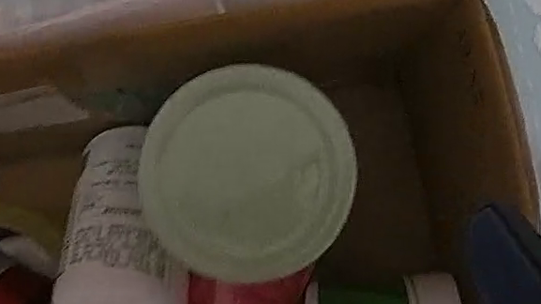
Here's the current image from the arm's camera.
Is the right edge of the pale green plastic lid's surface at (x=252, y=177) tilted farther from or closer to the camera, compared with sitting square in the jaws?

closer

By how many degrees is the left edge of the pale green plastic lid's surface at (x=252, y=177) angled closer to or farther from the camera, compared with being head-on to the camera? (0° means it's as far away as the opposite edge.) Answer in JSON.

{"direction": "farther", "degrees": 10}

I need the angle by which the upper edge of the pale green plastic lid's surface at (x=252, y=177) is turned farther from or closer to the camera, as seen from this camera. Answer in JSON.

{"direction": "none", "degrees": 0}

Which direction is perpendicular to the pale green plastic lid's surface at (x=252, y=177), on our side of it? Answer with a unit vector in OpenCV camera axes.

x=-0.14, y=-0.04, z=-0.99

